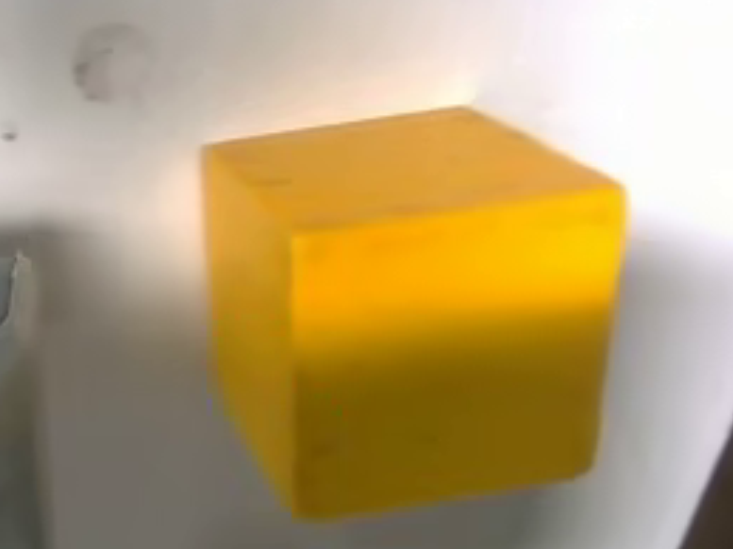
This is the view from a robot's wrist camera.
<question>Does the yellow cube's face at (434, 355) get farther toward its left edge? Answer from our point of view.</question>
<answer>no</answer>
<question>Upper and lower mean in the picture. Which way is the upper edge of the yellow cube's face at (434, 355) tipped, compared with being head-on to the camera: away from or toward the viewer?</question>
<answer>toward the viewer</answer>
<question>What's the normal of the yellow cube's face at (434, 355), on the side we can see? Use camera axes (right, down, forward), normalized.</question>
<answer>[0.37, 0.32, -0.87]</answer>
